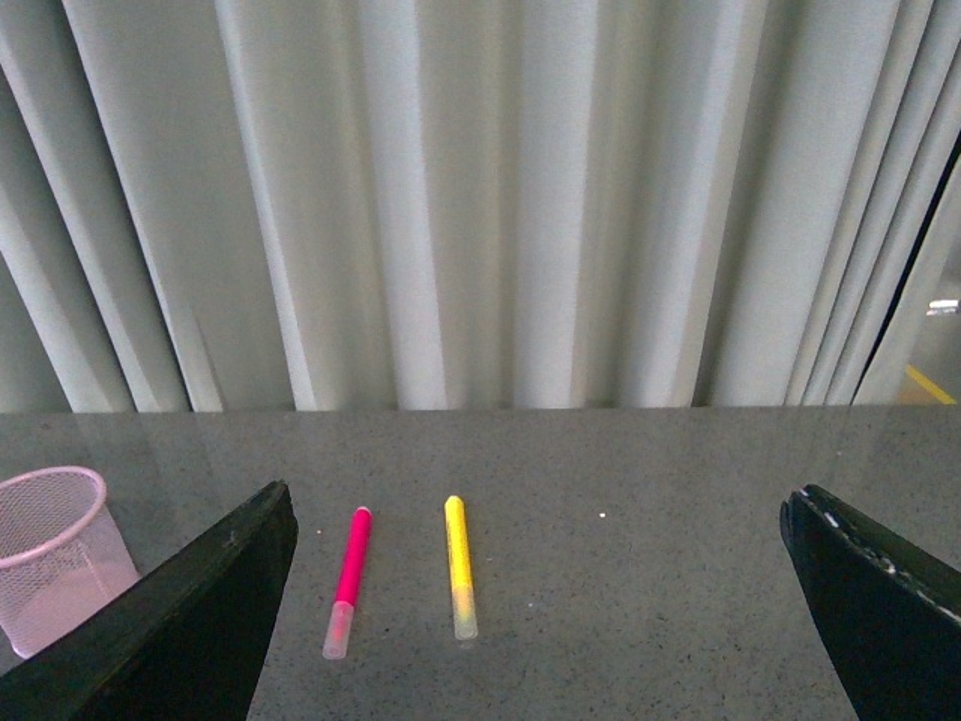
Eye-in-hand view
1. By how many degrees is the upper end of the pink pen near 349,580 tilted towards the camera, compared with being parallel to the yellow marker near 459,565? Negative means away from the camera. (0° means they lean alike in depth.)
4
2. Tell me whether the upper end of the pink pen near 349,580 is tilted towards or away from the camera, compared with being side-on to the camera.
away
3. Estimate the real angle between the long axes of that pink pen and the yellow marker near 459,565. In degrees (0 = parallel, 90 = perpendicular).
7 deg
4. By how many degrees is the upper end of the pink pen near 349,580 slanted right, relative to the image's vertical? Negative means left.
12
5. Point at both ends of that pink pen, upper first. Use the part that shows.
365,507 and 332,659
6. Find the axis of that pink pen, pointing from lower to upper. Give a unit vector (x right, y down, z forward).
x=0.01, y=-0.56, z=0.83
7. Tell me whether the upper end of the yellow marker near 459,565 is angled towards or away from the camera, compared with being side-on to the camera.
away
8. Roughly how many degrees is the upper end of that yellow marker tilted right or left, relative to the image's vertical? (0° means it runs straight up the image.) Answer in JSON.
{"direction": "left", "degrees": 5}
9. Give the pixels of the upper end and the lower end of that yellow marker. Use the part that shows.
453,496 and 466,639
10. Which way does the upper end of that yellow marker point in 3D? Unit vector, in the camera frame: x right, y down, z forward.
x=-0.10, y=-0.51, z=0.85
